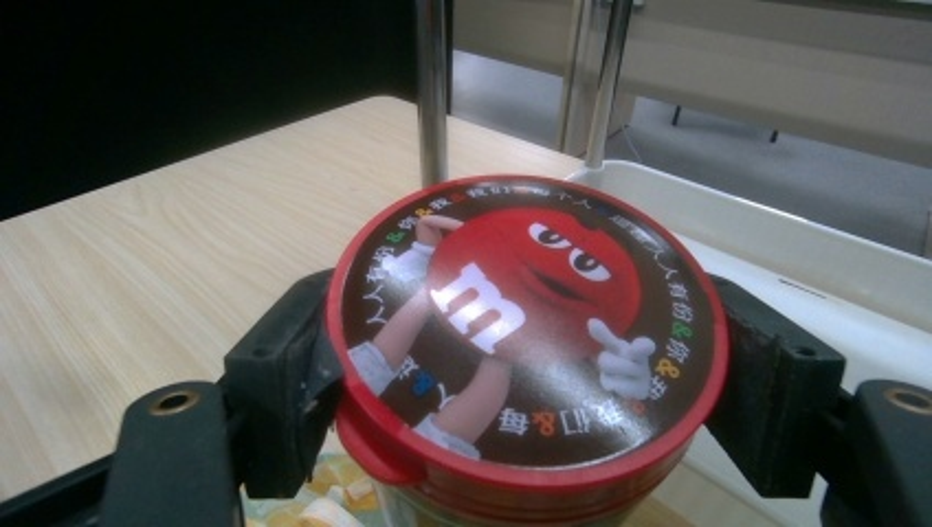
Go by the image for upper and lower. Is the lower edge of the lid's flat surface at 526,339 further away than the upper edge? no
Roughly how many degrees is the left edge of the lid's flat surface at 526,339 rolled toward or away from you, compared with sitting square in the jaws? toward me by 2°
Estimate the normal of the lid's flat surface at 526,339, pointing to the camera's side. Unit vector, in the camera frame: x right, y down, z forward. (0.05, -0.68, -0.73)
